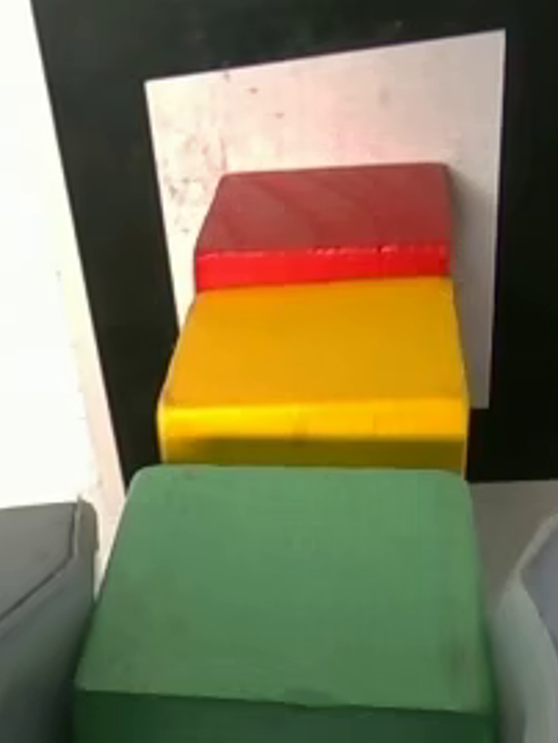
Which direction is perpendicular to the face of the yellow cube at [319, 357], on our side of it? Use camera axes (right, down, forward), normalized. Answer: (-0.04, -0.89, -0.45)
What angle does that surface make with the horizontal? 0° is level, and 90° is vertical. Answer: 90°
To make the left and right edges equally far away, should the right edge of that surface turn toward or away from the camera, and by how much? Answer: turn it away from the camera by 2°
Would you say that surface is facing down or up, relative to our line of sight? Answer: up
